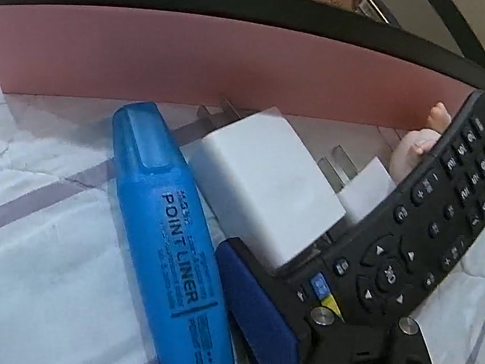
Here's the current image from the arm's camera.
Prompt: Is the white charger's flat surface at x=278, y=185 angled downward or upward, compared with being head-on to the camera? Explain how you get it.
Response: Normal (right, down, forward): x=0.40, y=-0.43, z=-0.81
Result: Upward.

